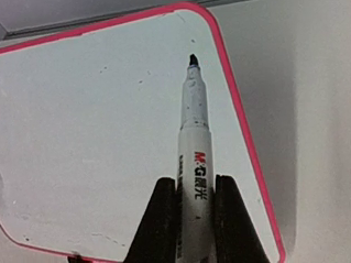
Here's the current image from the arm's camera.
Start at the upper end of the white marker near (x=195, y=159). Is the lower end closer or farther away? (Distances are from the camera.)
closer

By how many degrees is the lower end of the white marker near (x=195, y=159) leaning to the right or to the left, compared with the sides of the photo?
0°

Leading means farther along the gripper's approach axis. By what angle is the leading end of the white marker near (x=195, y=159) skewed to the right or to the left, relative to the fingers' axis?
0°

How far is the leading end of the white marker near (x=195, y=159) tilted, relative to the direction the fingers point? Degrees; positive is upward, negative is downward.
-1

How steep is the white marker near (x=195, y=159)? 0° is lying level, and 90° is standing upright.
14°

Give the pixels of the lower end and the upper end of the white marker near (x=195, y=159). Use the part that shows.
(x=195, y=262) and (x=195, y=55)

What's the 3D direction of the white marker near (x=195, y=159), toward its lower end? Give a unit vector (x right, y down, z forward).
[-0.05, 0.71, -0.71]

